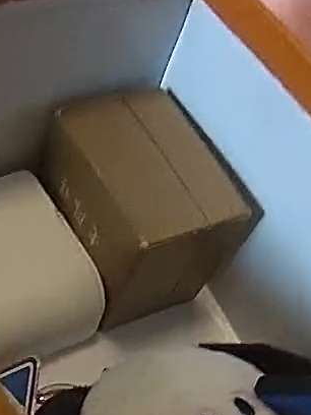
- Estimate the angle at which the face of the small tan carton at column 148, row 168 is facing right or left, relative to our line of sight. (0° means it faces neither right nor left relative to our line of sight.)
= 18 degrees right.
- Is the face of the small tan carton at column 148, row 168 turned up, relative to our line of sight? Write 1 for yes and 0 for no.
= 1
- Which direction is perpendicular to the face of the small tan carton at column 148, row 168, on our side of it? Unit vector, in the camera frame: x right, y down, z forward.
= x=0.26, y=-0.56, z=-0.79
